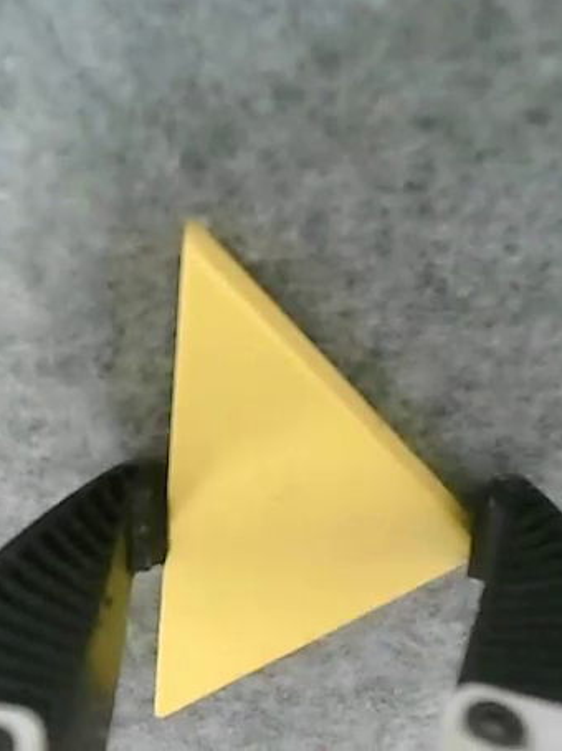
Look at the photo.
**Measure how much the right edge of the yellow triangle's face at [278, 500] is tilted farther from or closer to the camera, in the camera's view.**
3° closer to the camera

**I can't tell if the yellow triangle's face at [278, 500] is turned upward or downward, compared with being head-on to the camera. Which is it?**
downward

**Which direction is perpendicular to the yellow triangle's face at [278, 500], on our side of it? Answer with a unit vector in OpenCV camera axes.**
(-0.04, 0.55, -0.83)

